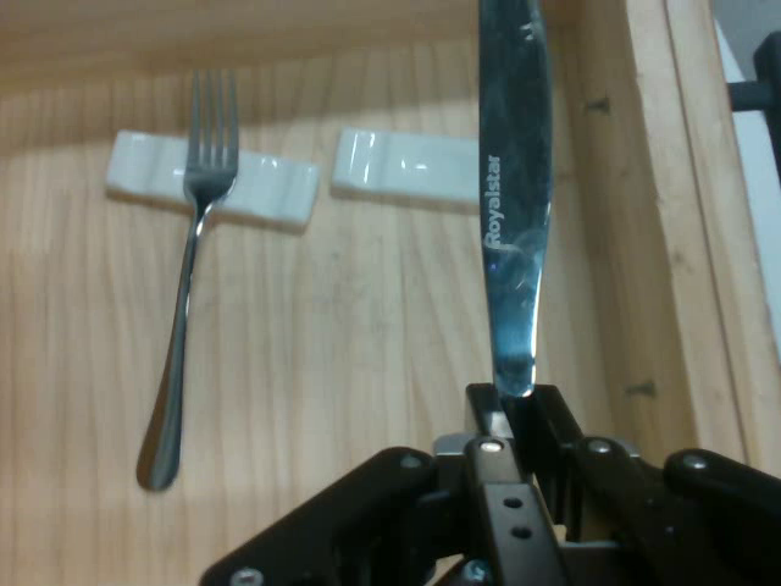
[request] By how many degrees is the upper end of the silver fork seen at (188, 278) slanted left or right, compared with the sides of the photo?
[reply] Right by 10 degrees
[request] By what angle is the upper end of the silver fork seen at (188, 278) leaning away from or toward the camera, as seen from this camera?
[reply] Away by 5 degrees
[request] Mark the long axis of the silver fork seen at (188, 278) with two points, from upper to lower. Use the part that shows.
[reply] (224, 71) and (150, 490)
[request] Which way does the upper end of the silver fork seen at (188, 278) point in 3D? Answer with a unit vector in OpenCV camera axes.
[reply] (0.14, -0.98, 0.11)
